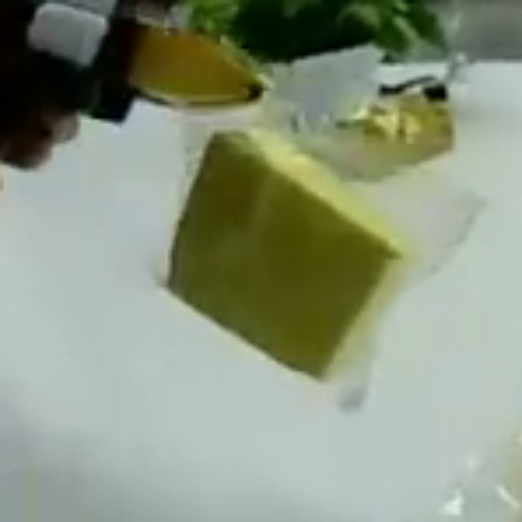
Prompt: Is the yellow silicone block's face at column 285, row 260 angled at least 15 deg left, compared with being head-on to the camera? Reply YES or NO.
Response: YES

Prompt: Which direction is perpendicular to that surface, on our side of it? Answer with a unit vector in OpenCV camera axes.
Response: (-0.49, 0.00, -0.87)

